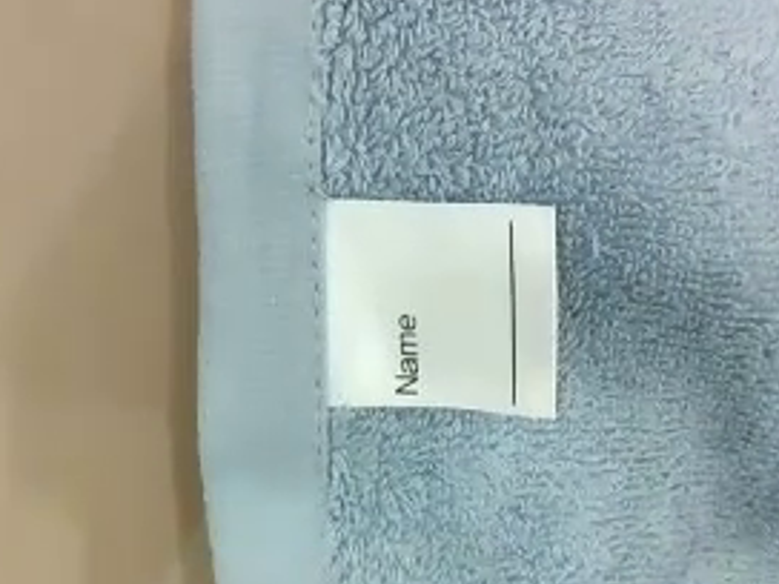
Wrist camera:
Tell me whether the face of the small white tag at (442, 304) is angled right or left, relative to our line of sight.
right
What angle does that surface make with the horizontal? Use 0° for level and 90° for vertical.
0 degrees
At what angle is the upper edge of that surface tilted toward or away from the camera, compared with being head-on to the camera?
10 degrees toward
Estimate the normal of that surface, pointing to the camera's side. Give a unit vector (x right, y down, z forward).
(0.12, 0.16, -0.98)
